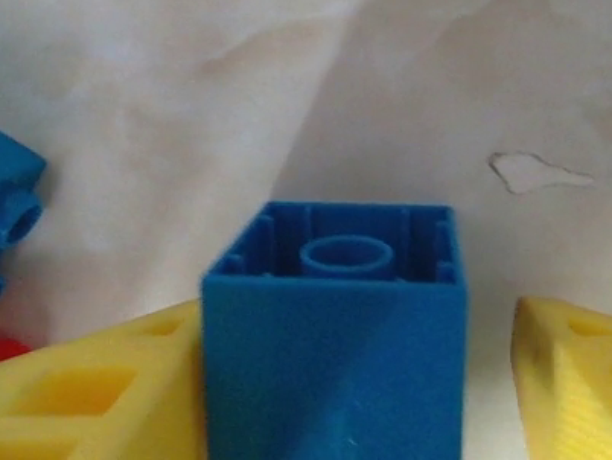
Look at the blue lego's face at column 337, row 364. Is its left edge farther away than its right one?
Yes
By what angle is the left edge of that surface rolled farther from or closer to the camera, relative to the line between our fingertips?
Farther by 5°
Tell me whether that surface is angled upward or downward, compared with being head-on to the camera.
Down
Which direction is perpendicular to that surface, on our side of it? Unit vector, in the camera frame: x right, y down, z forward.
x=-0.19, y=0.33, z=-0.92
